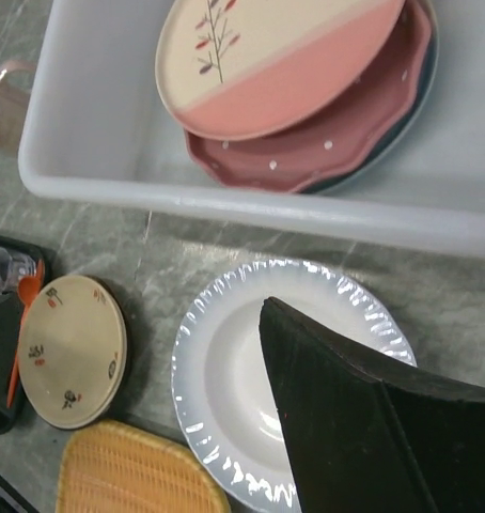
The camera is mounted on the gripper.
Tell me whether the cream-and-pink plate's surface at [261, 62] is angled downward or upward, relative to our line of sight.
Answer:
up
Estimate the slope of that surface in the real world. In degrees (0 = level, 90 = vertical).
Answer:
3°
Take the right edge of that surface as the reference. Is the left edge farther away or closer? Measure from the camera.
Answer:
farther away
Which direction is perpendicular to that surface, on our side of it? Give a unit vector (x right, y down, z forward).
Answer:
(-0.44, -0.18, -0.88)
